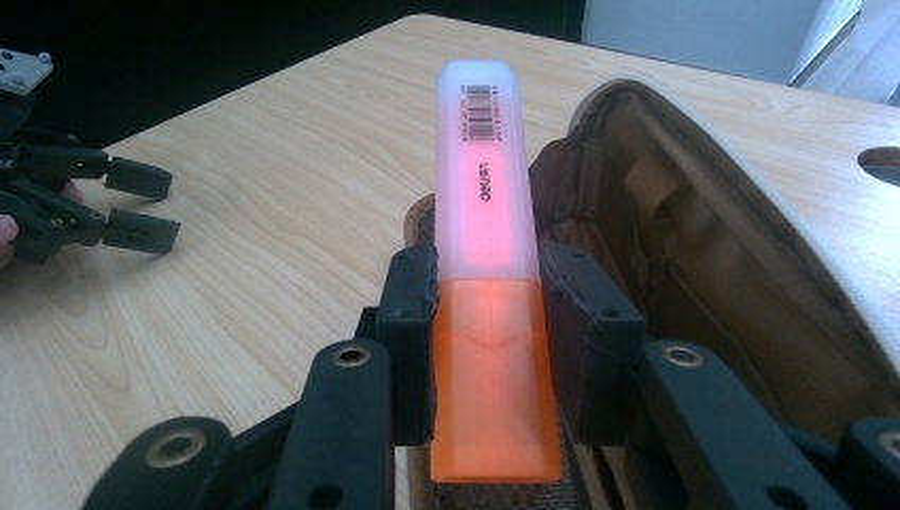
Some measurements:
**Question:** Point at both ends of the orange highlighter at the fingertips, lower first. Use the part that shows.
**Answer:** column 497, row 483 and column 479, row 58

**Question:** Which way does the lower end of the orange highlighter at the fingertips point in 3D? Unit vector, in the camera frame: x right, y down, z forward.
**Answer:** [0.00, 0.88, -0.48]

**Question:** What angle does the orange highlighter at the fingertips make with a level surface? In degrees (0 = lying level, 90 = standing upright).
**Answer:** 17°

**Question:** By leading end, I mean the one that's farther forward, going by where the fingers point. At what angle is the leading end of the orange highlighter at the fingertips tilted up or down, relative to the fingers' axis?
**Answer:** 43° up

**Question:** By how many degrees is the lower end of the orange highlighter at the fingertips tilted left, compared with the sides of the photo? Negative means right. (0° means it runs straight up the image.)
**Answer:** -2

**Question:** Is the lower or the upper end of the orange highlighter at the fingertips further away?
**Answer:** The upper end

